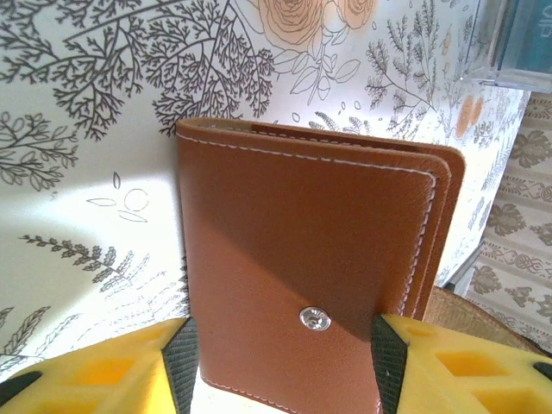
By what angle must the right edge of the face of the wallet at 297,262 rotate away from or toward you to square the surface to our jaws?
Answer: Turn it away from me by 17 deg
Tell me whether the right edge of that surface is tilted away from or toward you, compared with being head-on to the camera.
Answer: Toward
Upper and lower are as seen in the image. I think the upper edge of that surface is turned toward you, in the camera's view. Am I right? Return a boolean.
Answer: True
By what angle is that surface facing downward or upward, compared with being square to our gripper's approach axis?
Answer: Up by 2 deg
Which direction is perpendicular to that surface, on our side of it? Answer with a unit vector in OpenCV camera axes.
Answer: x=-0.31, y=0.40, z=-0.87
